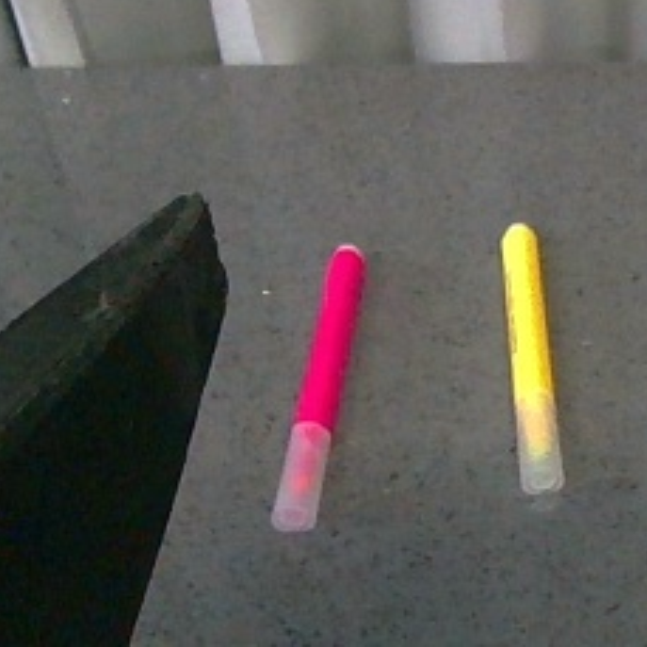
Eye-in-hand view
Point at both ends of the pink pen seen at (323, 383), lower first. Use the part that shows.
(290, 531) and (352, 246)
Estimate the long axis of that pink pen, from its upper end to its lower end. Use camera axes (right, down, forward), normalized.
[-0.16, 0.78, -0.61]
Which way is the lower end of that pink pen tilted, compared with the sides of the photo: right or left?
left
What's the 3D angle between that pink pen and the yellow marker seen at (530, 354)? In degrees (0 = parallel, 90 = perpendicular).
7 degrees
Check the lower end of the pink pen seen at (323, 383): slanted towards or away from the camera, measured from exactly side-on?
towards
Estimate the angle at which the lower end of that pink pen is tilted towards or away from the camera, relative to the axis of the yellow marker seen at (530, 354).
5 degrees away
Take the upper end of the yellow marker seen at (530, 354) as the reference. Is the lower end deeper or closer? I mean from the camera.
closer
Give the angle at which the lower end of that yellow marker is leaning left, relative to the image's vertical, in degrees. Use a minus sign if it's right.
-6
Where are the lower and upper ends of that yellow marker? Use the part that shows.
(543, 493) and (517, 224)
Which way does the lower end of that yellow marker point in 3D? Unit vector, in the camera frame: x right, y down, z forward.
[-0.06, 0.74, -0.67]
